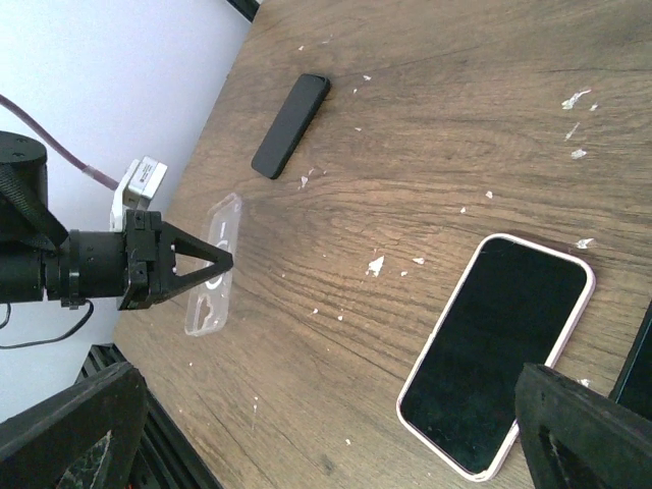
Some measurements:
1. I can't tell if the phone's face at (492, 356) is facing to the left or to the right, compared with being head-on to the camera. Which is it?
left
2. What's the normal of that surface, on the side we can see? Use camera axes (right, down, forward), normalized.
x=-0.64, y=-0.33, z=-0.69
